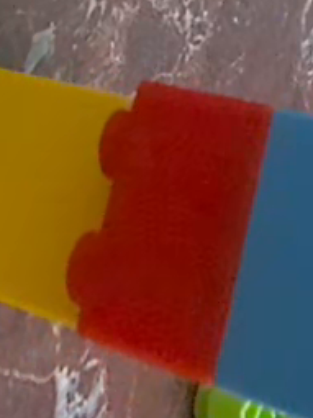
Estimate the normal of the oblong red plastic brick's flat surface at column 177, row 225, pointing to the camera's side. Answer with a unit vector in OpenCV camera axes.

x=-0.51, y=-0.21, z=-0.83

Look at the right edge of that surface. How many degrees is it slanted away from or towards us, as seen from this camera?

towards by 30°

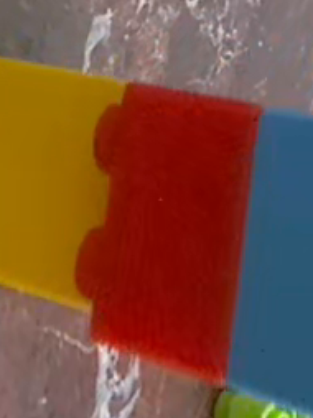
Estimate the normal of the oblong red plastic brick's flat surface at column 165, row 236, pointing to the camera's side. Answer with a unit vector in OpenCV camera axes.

x=-0.58, y=-0.05, z=-0.82

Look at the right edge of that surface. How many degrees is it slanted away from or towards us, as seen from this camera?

towards by 35°

